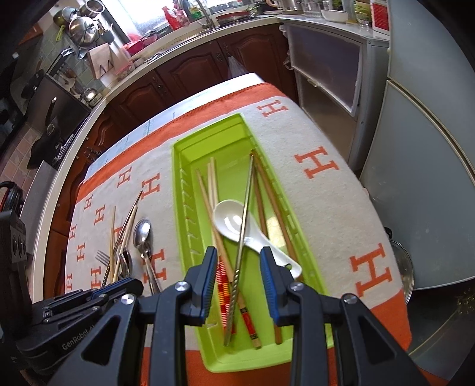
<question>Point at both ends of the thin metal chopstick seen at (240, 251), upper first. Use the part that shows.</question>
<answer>(252, 155) and (226, 346)</answer>
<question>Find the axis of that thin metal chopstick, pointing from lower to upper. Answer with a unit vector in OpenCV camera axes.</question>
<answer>[0.14, -0.87, 0.48]</answer>
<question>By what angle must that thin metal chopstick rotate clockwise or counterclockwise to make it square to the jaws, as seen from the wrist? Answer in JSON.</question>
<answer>{"turn": "counterclockwise", "degrees": 10}</answer>
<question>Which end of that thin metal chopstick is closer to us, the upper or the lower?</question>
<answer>Lower.</answer>
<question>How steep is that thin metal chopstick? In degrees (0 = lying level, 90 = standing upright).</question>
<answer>0 deg.</answer>
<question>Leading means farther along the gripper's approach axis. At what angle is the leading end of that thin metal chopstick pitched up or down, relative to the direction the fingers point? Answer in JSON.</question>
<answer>{"direction": "up", "degrees": 50}</answer>
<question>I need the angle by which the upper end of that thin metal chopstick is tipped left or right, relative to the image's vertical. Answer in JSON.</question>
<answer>{"direction": "right", "degrees": 8}</answer>
